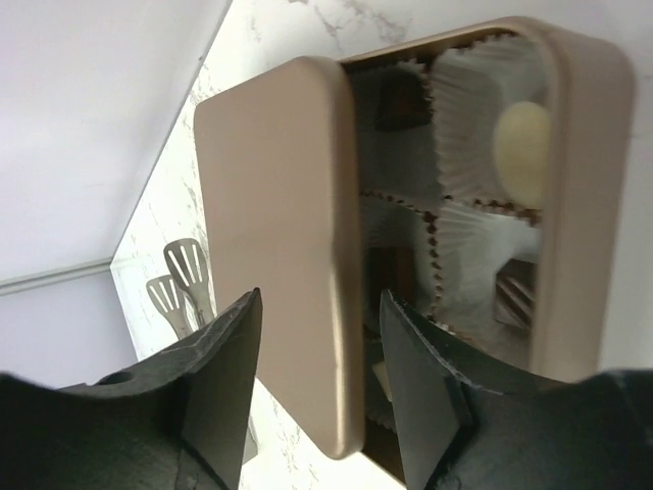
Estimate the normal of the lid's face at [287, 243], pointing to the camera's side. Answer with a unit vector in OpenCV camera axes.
[-0.84, 0.18, -0.52]

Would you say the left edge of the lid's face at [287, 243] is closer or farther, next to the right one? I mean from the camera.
farther

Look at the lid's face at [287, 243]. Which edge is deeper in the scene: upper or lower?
lower

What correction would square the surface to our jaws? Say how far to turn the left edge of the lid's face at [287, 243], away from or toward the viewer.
turn it toward the viewer by 57 degrees

